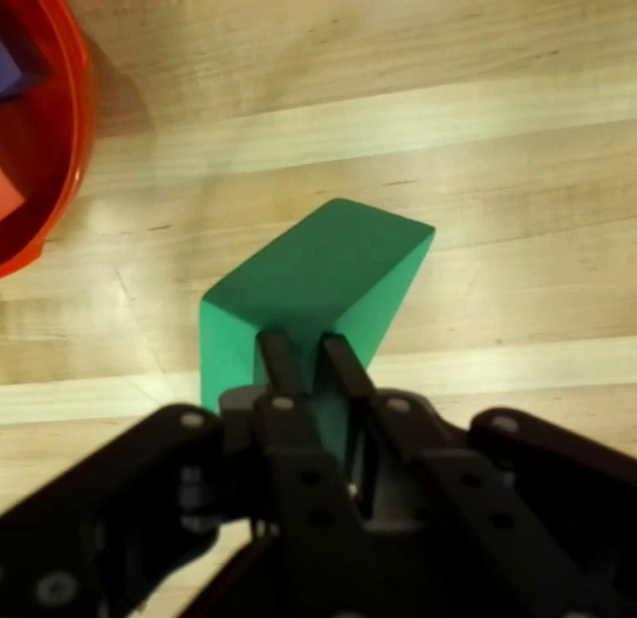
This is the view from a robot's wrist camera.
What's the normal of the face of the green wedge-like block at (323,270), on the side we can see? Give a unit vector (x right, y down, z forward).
[0.10, -0.85, -0.52]
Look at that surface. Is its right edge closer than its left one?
No.
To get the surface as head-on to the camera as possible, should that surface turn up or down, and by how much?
Turn it down by 62 degrees.
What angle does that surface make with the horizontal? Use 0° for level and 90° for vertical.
81 degrees.
